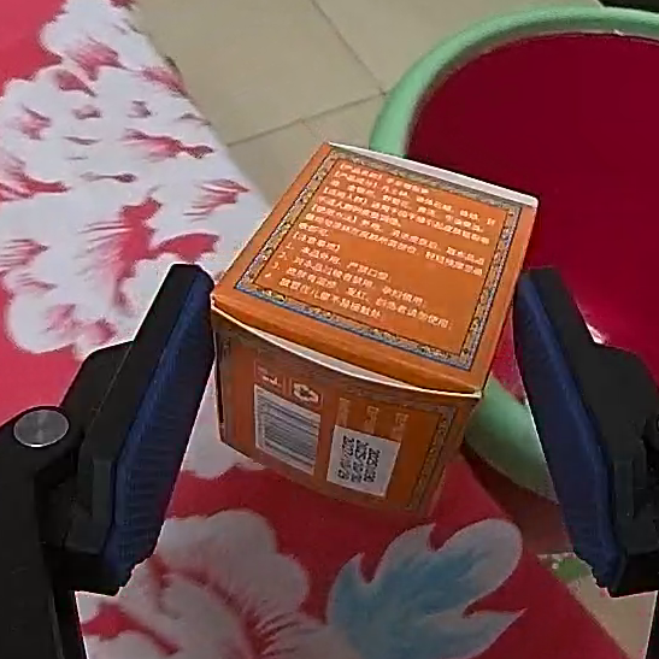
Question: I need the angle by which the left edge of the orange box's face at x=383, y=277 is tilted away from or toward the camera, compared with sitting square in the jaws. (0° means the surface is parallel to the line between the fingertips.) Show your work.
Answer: Normal (right, down, forward): (0.06, -0.58, -0.81)
Line between the fingertips: (1.00, 0.01, -0.04)
Result: 5° toward the camera

